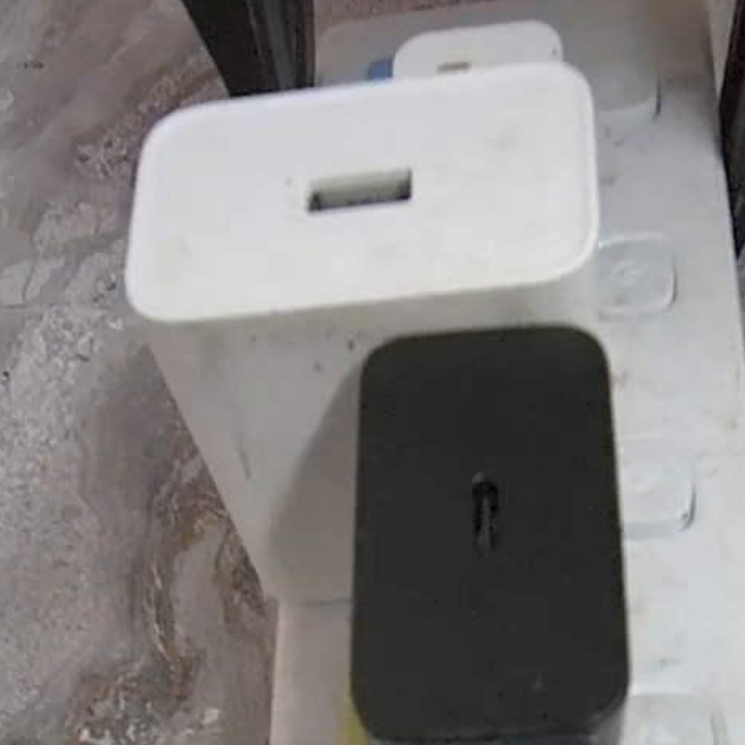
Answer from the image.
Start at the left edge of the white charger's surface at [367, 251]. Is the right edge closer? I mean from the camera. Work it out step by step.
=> Normal (right, down, forward): [-0.20, -0.64, -0.75]
Result: Yes
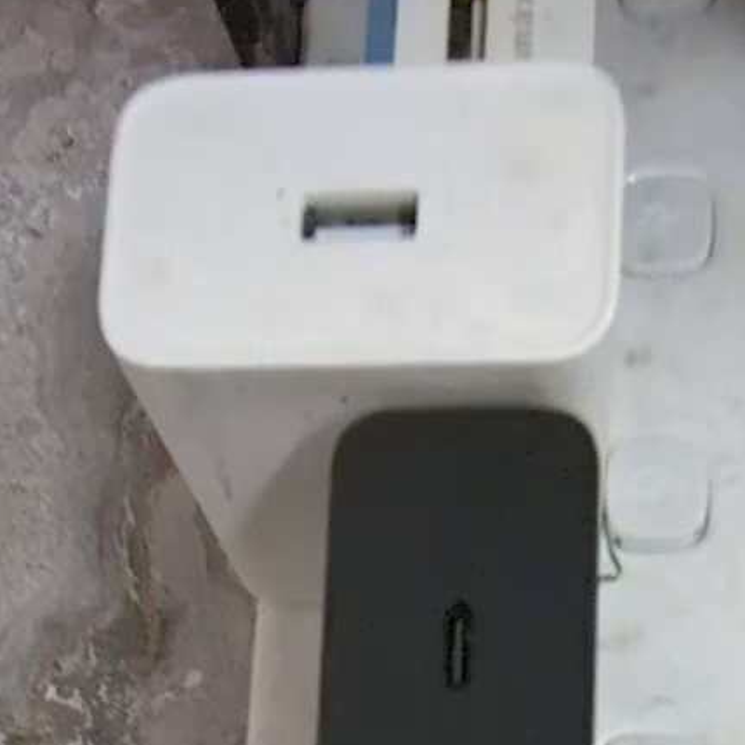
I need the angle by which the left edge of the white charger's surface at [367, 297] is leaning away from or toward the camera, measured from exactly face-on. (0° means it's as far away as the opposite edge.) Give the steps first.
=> Normal (right, down, forward): [-0.14, -0.53, -0.84]
Result: Away by 10°
